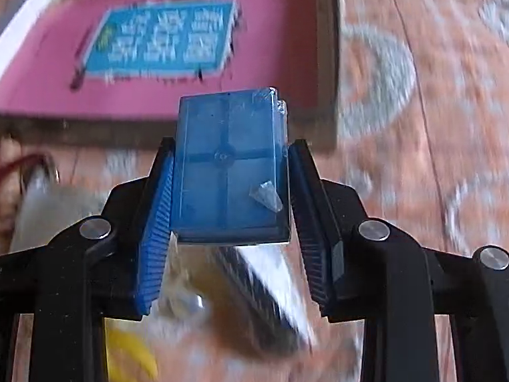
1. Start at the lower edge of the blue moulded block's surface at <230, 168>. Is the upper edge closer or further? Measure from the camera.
Further.
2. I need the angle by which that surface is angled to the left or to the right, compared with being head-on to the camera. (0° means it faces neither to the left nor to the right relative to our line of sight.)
7 degrees left.
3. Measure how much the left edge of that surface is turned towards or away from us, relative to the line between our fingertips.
7 degrees away.
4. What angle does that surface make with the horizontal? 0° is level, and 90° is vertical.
13 degrees.
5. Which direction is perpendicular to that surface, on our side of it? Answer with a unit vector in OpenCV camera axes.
x=-0.07, y=-0.25, z=-0.97
